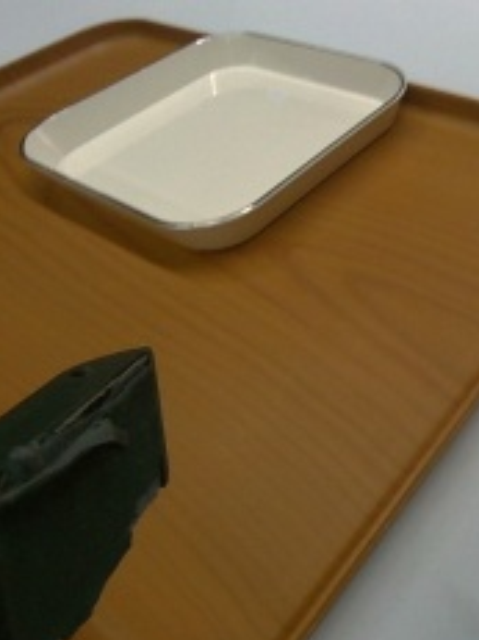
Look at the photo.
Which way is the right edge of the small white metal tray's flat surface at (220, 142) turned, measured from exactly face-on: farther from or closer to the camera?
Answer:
Closer to the camera
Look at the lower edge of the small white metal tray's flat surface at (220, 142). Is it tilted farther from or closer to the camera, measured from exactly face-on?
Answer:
Closer to the camera
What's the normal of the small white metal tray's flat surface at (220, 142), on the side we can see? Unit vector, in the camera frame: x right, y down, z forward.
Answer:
(-0.28, -0.66, -0.69)
